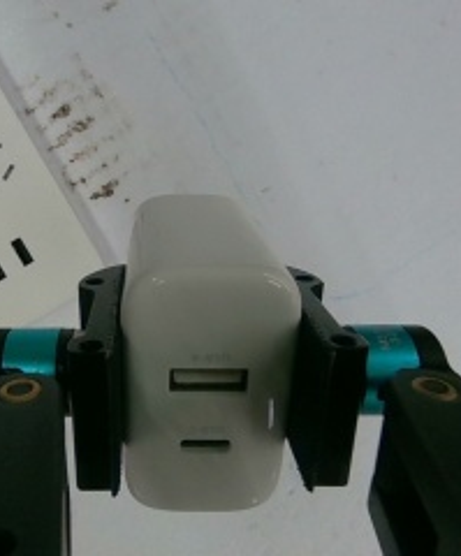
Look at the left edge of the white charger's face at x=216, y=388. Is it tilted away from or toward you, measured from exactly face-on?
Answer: toward
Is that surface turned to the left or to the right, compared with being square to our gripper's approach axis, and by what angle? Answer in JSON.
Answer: {"direction": "right", "degrees": 2}
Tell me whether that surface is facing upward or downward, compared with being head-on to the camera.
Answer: down
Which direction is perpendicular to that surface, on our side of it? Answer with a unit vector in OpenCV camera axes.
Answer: (0.20, 0.30, -0.93)
